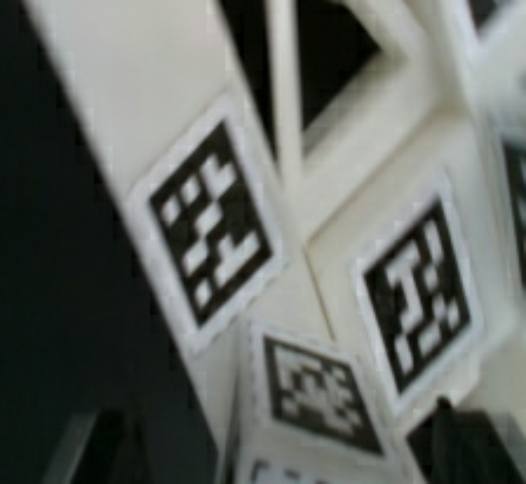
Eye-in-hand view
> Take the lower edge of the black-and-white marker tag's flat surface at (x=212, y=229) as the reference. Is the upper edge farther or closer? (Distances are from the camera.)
closer
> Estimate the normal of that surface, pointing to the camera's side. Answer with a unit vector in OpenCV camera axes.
x=0.08, y=0.26, z=-0.96
